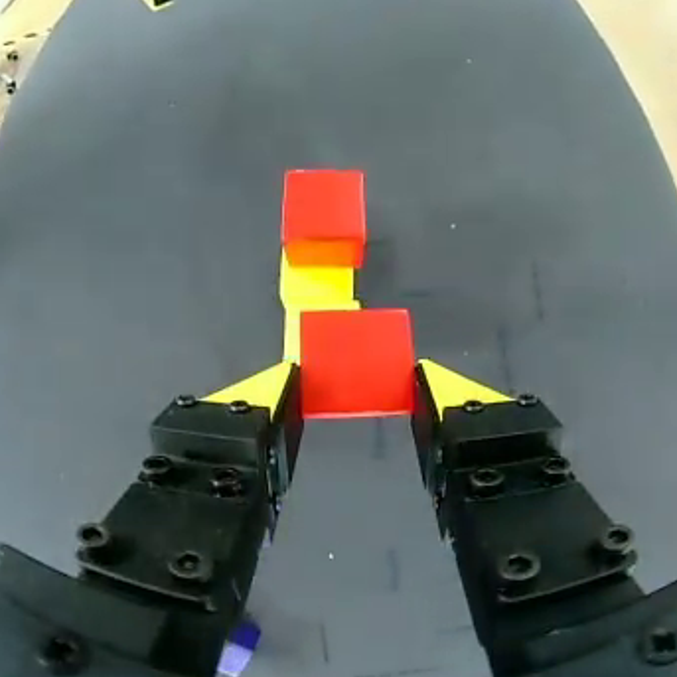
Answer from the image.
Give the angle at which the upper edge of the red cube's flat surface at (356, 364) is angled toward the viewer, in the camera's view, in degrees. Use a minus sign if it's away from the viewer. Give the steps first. Normal (right, down, forward): x=-0.03, y=-0.15, z=-0.99
Result: -5
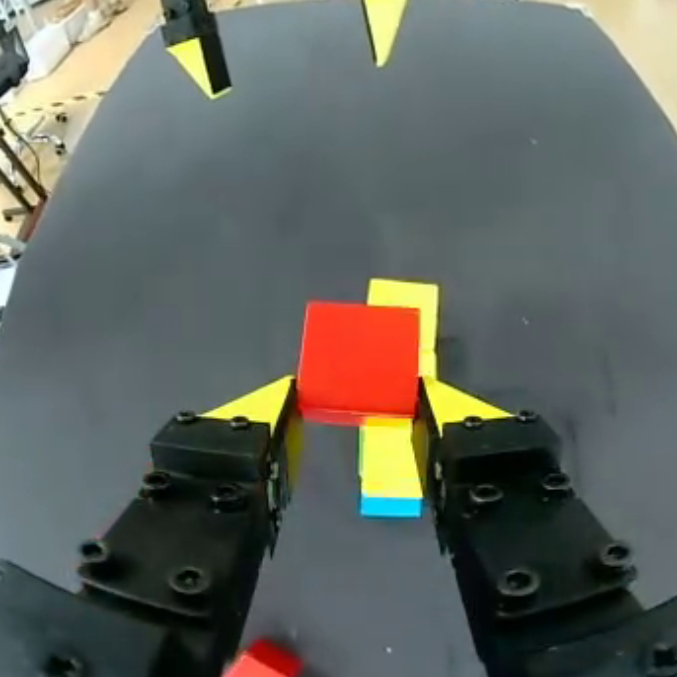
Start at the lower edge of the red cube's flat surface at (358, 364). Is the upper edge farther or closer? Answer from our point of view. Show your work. Normal (right, down, forward): x=-0.07, y=-0.28, z=-0.96
Result: farther
